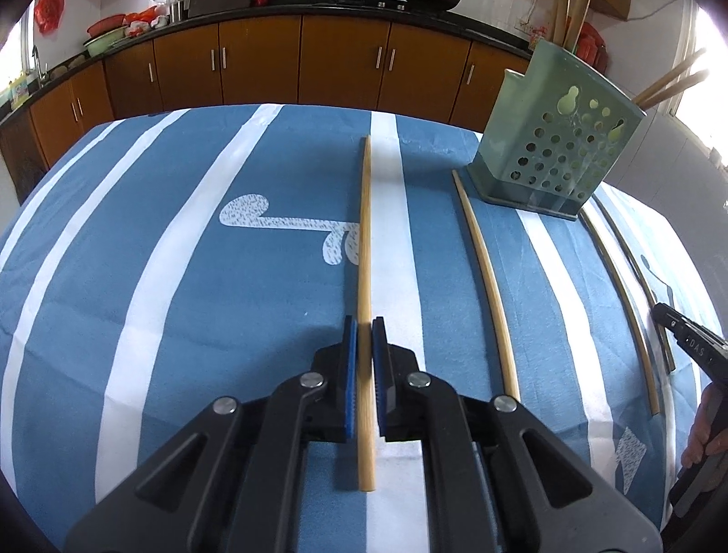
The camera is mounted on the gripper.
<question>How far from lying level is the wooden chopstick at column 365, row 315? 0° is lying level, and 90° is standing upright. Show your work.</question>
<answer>Ends: upper column 365, row 135; lower column 364, row 491
Axis, lower to upper (right, down, forward): (0.00, -0.81, 0.59)
Up: (0.14, -0.57, -0.81)
Result: 1 degree.</answer>
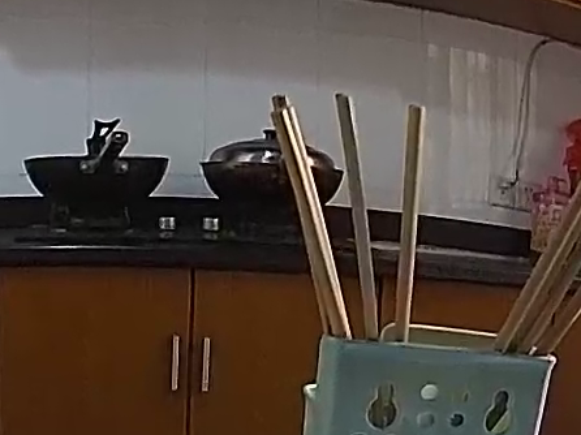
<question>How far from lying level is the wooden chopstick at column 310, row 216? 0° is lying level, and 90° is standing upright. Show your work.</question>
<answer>Ends: upper column 278, row 94; lower column 339, row 340
Axis, lower to upper (right, down, forward): (-0.22, -0.92, -0.32)
Up: (0.07, -1.00, 0.01)
Result: 64 degrees.</answer>
